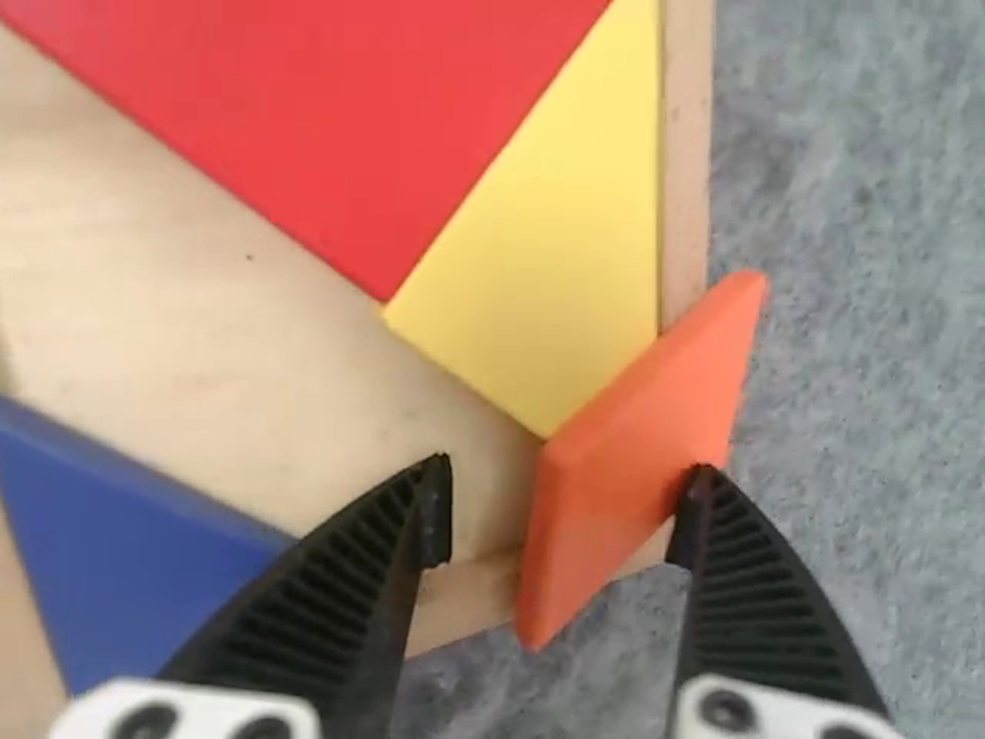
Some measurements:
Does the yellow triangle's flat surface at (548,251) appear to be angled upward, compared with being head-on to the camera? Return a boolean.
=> false
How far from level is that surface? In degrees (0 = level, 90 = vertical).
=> 3°
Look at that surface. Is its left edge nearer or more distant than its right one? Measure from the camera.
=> nearer
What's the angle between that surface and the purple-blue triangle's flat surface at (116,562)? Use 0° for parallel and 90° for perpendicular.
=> 3°
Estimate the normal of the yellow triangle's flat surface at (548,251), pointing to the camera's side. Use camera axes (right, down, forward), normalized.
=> x=0.45, y=0.28, z=-0.85
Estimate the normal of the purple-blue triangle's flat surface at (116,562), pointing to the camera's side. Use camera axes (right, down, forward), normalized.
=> x=0.42, y=0.25, z=-0.87
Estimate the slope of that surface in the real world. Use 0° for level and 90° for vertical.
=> 0°
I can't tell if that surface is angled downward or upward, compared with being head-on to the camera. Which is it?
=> down
